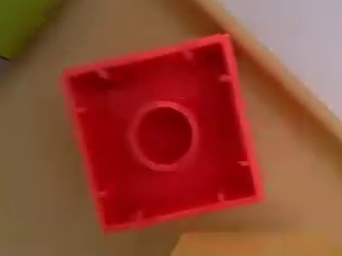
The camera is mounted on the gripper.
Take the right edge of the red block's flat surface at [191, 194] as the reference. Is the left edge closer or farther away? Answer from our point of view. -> Farther away.
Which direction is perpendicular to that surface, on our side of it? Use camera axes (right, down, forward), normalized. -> x=-0.24, y=-0.01, z=-0.97
